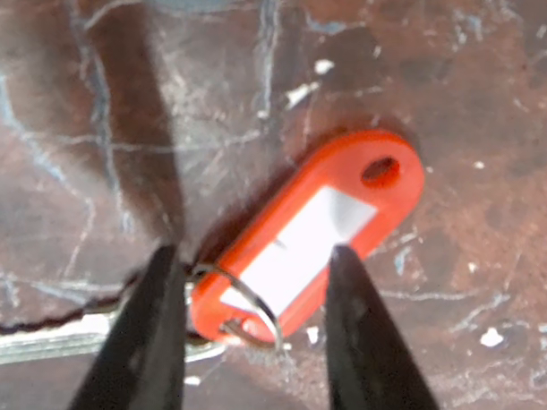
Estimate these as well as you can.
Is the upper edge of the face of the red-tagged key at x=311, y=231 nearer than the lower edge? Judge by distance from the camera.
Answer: yes
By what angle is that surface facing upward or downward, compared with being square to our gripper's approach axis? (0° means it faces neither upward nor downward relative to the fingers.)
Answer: 3 degrees downward
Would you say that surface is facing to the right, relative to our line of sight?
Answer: yes
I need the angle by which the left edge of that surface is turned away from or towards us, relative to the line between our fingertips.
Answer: 8 degrees towards us
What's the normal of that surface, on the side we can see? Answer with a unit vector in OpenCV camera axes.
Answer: (0.17, 0.78, -0.61)
